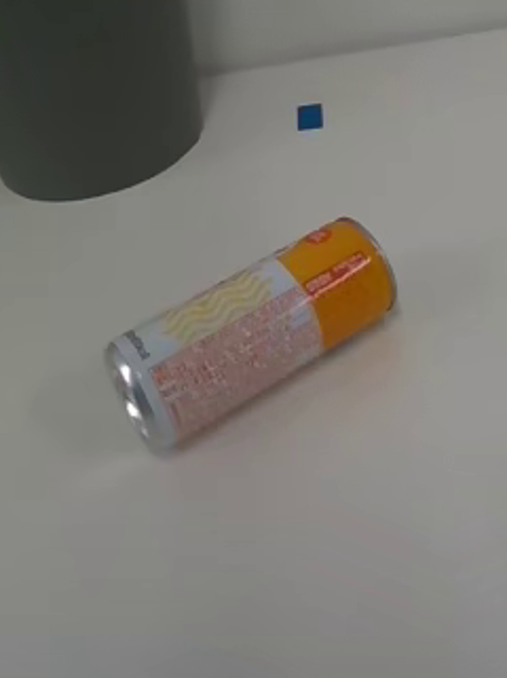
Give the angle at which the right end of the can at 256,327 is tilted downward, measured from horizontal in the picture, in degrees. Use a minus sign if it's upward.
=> -32
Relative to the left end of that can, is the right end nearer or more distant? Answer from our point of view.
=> more distant
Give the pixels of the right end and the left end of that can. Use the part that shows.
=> 381,249 and 126,409
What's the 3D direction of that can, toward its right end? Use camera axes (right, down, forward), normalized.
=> x=0.82, y=-0.50, z=0.28
